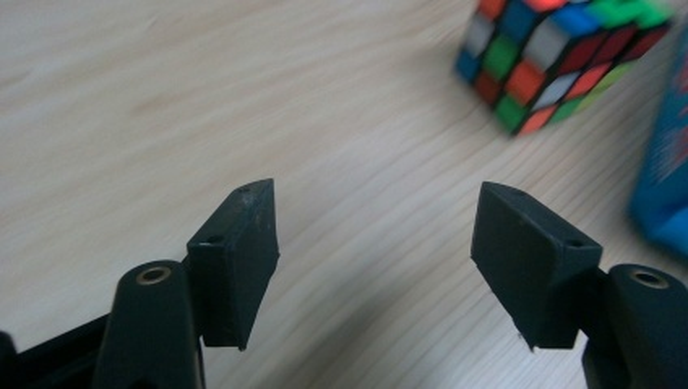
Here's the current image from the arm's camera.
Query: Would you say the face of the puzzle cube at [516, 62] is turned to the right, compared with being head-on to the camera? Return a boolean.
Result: false
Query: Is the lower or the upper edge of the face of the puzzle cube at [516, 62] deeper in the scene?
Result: lower
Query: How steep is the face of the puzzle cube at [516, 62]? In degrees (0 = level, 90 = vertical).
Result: 90°
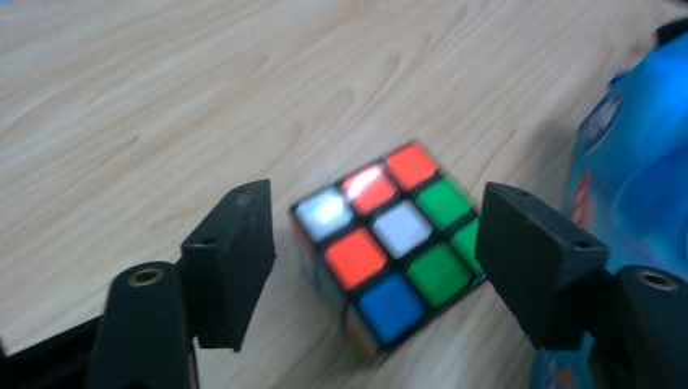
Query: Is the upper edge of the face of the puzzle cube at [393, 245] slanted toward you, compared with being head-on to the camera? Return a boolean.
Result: false
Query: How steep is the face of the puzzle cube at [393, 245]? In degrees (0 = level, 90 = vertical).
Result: 2°
